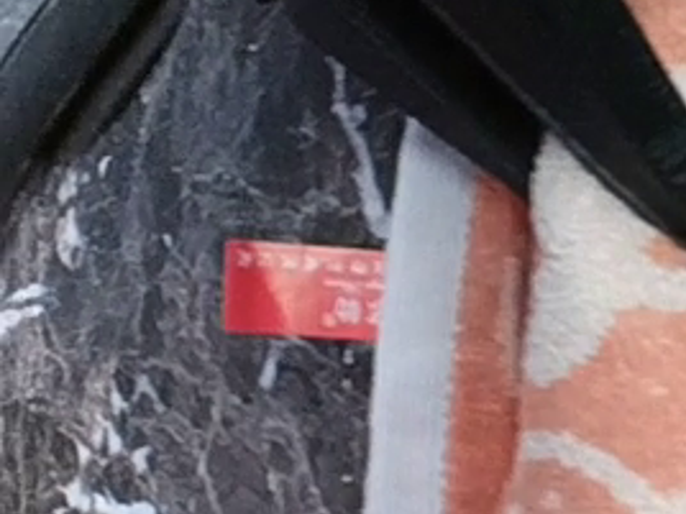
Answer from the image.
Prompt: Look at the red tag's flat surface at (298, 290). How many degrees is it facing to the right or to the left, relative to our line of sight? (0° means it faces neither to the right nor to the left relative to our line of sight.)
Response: 37° to the left.

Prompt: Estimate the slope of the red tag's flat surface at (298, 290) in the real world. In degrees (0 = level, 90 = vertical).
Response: 1°.

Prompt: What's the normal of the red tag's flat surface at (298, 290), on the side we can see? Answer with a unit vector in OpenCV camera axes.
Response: (-0.56, -0.13, -0.82)

